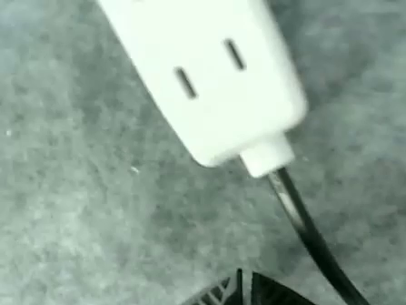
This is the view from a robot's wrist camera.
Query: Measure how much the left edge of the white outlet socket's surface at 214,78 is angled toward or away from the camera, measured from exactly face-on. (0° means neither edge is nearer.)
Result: 15 deg away.
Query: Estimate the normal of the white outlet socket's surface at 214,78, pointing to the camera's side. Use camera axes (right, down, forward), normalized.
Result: [-0.29, 0.21, -0.94]
